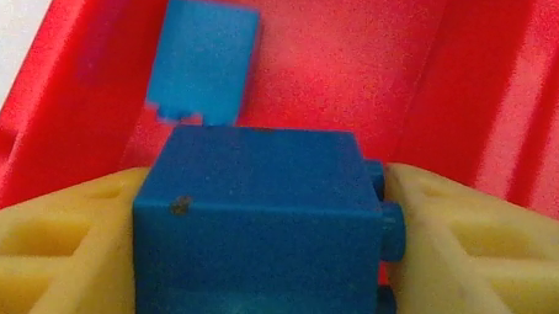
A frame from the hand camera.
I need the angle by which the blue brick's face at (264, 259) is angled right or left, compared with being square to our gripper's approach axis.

Left by 2 deg.

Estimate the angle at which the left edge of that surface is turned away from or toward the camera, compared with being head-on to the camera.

Away by 2 deg.

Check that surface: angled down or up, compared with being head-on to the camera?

Down.

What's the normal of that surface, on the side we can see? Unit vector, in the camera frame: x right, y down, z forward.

x=-0.01, y=0.40, z=-0.92

